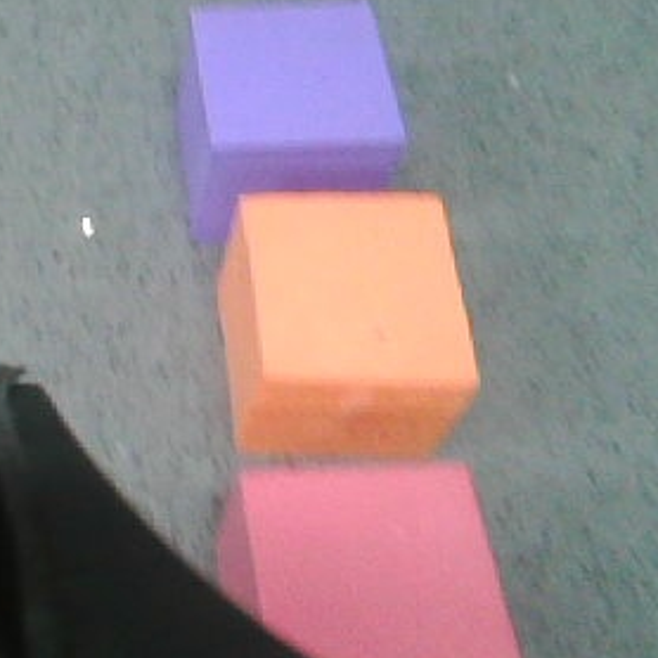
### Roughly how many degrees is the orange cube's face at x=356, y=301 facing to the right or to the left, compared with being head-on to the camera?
13 degrees right.

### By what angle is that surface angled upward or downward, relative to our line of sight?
30 degrees up.

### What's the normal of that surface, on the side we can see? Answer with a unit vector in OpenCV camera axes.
[0.18, -0.47, -0.86]

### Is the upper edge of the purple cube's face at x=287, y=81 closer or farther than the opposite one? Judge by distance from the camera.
Farther.

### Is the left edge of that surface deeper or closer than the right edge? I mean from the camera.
Closer.

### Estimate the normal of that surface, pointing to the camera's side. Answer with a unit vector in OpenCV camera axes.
[0.17, -0.46, -0.87]

